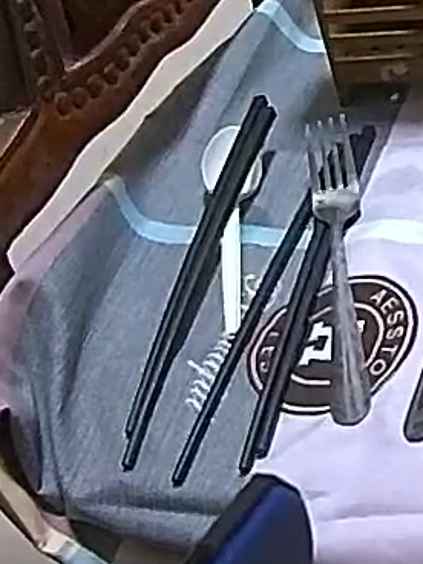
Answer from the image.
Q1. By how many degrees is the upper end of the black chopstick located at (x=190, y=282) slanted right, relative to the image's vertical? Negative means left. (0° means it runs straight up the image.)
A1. 21

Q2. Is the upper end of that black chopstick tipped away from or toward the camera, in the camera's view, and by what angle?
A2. away by 41°

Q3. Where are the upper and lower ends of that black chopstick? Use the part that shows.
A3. (x=269, y=98) and (x=124, y=470)

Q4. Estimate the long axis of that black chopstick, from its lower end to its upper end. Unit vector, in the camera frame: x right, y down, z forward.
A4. [0.29, -0.72, 0.63]

